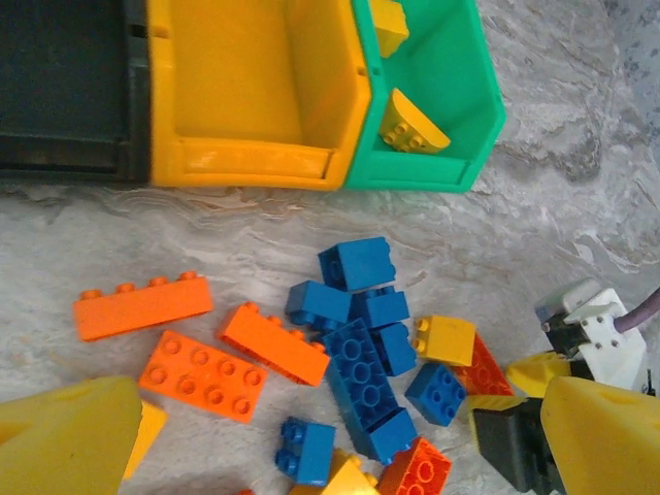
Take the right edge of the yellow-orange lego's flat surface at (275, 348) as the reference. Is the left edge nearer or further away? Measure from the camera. Nearer.
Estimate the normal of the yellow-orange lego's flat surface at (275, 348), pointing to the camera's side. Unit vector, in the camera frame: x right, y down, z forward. [0.42, -0.23, -0.88]
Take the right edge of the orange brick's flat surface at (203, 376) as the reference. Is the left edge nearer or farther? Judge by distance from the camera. Nearer.
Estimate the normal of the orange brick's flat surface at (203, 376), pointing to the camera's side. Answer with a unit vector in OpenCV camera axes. [0.42, -0.22, -0.88]
